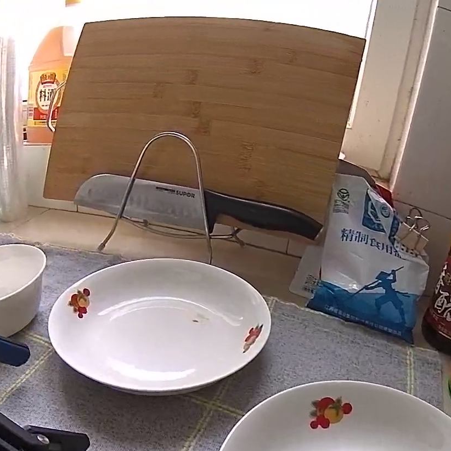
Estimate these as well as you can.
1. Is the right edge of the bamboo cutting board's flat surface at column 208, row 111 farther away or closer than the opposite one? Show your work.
Normal (right, down, forward): x=-0.24, y=0.02, z=-0.97
Result: Closer
